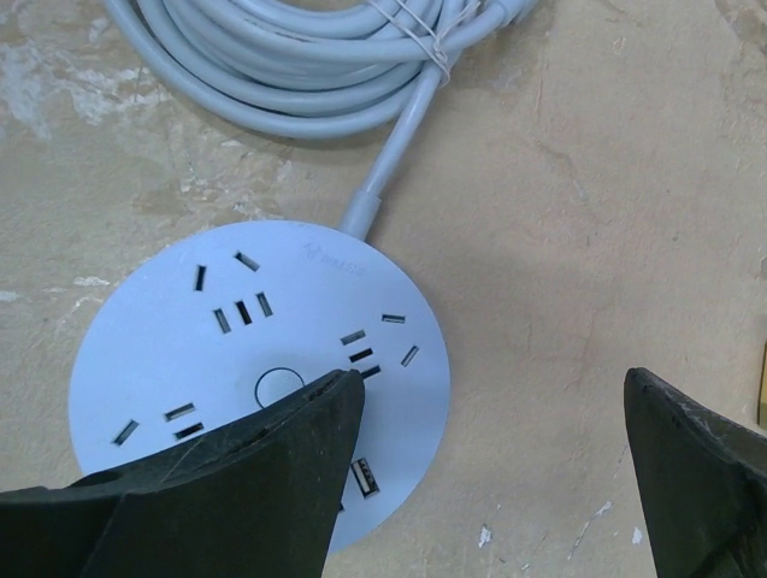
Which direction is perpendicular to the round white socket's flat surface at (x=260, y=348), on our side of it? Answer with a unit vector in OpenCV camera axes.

x=0.08, y=-0.07, z=-0.99

